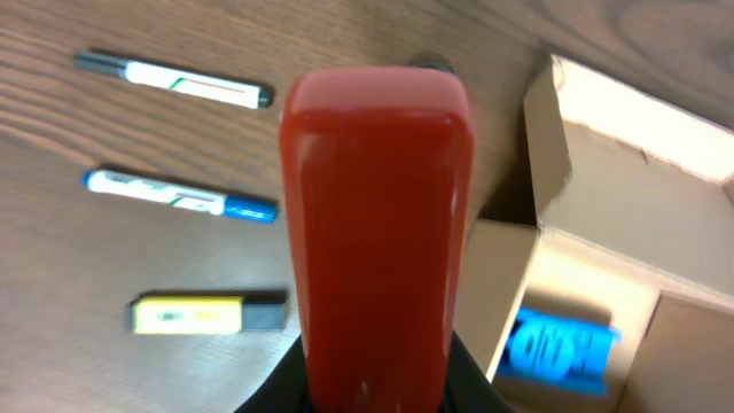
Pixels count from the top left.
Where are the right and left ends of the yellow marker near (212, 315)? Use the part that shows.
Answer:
(284, 315) and (129, 315)
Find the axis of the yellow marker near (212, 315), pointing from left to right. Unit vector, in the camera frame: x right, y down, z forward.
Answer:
[1.00, 0.01, 0.06]
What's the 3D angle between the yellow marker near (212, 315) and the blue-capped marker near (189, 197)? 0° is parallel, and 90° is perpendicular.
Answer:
11 deg
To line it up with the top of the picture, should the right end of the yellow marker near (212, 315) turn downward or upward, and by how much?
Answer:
0 deg
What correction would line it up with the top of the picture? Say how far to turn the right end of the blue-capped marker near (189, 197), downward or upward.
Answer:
turn it 11 deg upward
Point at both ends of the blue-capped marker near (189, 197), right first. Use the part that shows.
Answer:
(276, 215) and (83, 176)
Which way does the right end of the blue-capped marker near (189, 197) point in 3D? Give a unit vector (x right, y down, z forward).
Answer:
[0.97, 0.20, 0.10]
